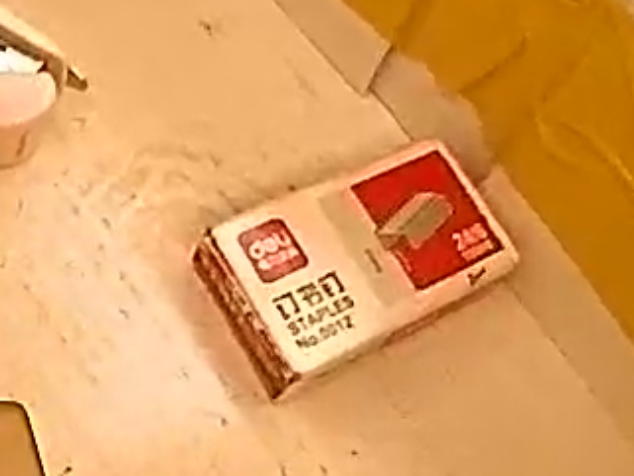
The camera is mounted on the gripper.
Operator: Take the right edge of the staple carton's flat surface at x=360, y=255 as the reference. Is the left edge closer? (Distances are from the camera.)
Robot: Yep
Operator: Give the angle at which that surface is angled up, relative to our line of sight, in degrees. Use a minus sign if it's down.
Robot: 31
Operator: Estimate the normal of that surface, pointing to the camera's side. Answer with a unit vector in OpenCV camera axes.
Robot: (0.33, -0.50, -0.80)
